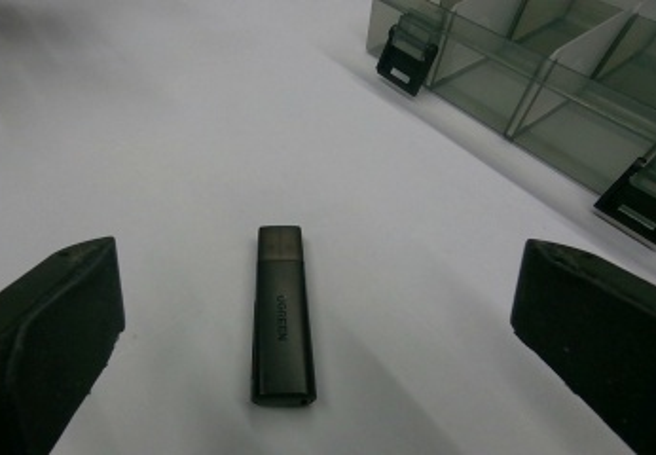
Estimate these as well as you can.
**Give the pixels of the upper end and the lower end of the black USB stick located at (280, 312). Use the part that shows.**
(276, 226) and (285, 405)

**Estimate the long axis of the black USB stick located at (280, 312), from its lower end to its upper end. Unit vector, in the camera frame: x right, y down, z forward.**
(-0.11, -0.79, 0.60)

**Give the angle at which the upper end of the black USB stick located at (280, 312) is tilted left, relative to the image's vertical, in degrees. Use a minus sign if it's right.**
3

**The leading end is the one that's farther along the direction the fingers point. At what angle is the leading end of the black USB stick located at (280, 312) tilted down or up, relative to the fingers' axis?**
Up by 34 degrees

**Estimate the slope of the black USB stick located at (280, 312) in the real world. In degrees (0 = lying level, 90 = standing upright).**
0 degrees

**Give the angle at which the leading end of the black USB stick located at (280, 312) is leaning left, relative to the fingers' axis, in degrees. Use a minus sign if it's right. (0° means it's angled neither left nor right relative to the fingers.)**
3

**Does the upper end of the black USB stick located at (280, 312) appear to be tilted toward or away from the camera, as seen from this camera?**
Away from the camera

